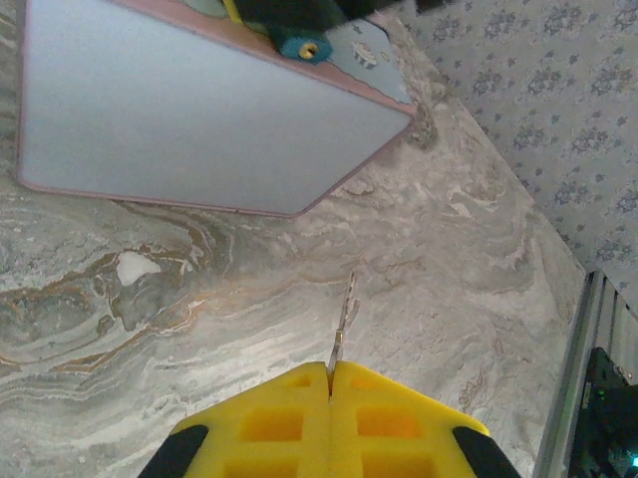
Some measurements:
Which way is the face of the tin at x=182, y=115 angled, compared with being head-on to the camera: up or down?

Down.

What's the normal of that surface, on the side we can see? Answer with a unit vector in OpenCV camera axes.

x=0.18, y=0.91, z=-0.36

